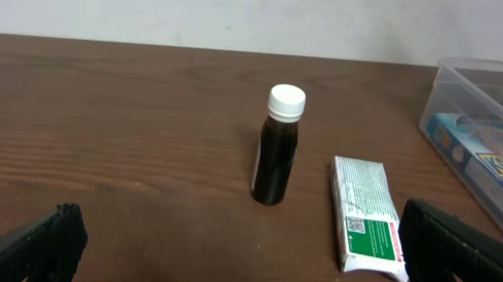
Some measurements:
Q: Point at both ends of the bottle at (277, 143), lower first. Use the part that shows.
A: (264, 204) and (290, 85)
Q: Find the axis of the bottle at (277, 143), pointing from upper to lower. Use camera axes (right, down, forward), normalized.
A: [-0.15, 0.84, 0.53]
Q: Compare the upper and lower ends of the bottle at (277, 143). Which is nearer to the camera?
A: the upper end
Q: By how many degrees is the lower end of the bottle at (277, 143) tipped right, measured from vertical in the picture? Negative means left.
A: -12
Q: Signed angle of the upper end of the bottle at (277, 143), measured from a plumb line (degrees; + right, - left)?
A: 1
